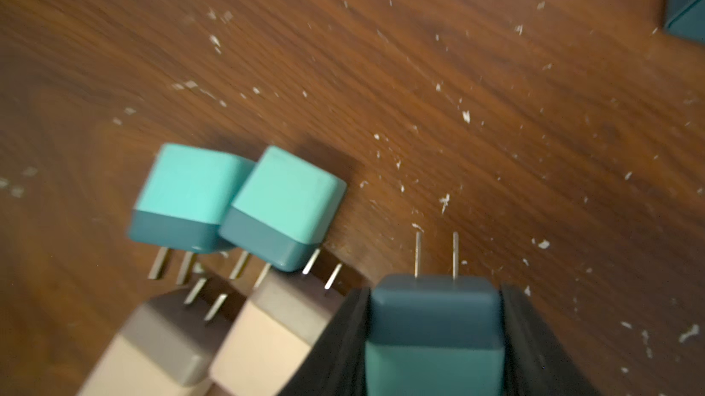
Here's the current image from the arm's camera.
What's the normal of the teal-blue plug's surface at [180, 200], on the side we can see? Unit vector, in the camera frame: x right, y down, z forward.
[-0.16, -0.09, -0.98]
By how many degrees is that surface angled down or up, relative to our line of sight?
8 degrees up
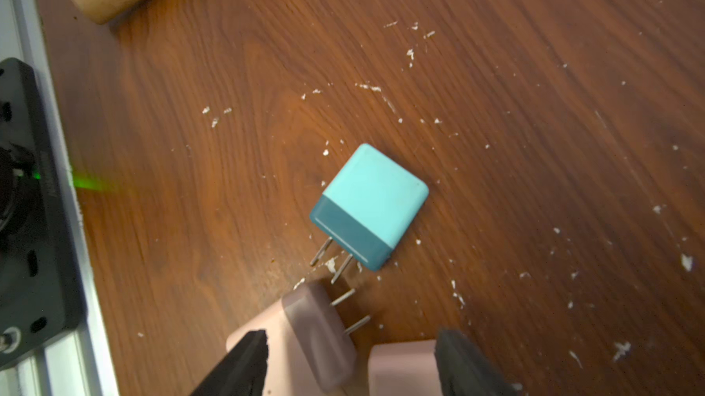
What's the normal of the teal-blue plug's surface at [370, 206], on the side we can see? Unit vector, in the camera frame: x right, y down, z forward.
[-0.04, -0.22, -0.98]
